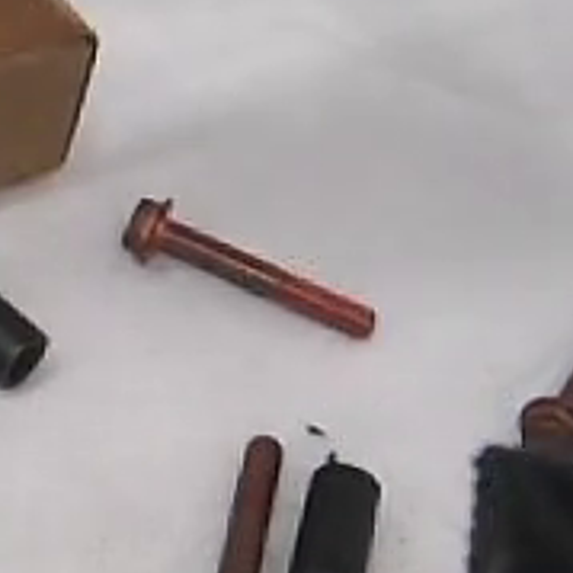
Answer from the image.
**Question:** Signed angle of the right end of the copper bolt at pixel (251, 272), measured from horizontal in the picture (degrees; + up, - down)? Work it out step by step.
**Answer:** Ends: right (374, 327); left (130, 218)
Result: -24

